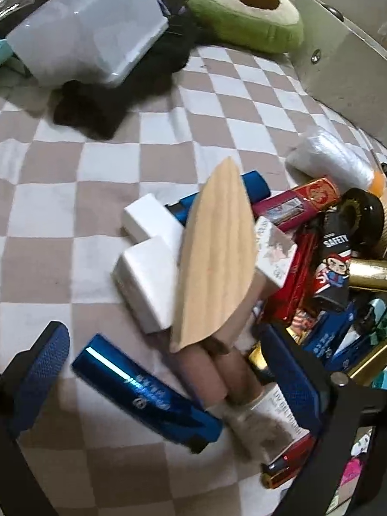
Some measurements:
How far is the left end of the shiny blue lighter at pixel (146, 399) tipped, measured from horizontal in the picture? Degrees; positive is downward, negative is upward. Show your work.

Ends: left (82, 349); right (215, 442)
Result: -35

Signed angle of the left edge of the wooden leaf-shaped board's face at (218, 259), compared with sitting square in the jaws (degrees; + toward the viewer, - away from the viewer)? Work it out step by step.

Normal (right, down, forward): [0.37, -0.29, -0.88]
Line between the fingertips: [0.99, 0.01, 0.13]
Result: 14

